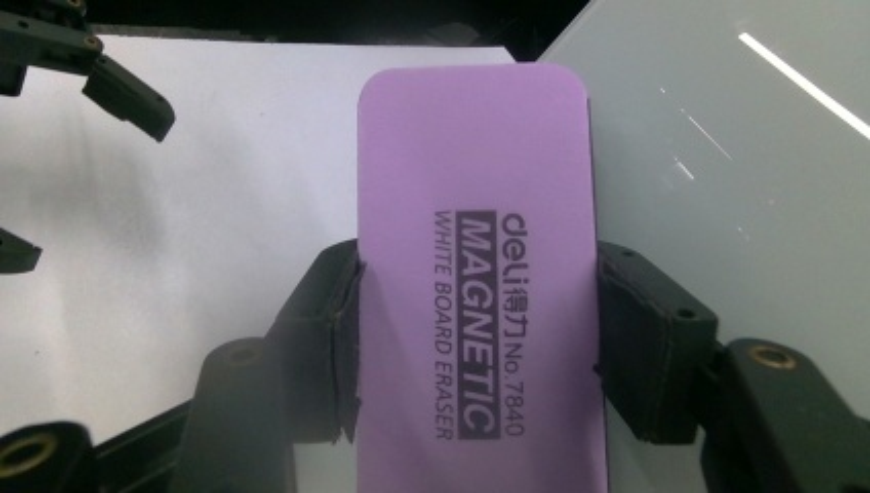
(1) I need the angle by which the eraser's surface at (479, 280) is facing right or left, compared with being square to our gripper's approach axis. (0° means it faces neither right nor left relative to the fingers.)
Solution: 3° left
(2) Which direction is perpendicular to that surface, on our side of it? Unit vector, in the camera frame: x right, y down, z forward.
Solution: [-0.05, -0.03, -1.00]
